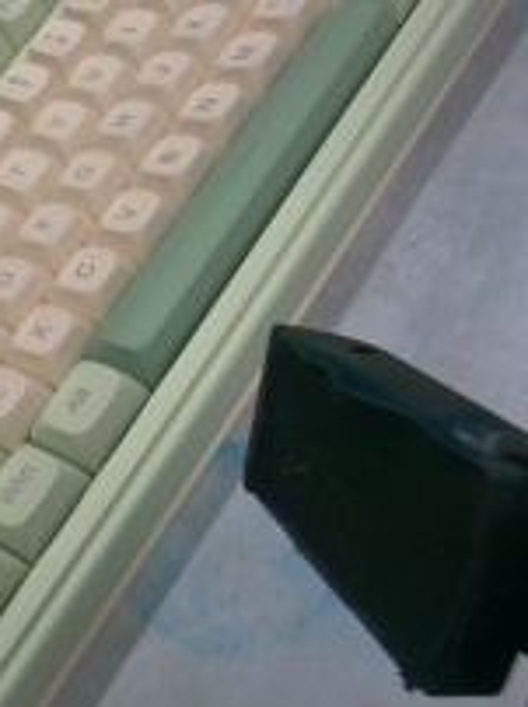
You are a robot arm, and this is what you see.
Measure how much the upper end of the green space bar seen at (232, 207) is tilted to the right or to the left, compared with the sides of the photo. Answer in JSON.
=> {"direction": "right", "degrees": 35}
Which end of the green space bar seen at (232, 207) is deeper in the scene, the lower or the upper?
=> Upper.
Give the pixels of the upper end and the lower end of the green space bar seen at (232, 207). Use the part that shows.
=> (378, 1) and (114, 373)
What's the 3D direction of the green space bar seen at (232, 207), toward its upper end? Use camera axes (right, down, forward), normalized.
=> [0.46, -0.76, 0.46]
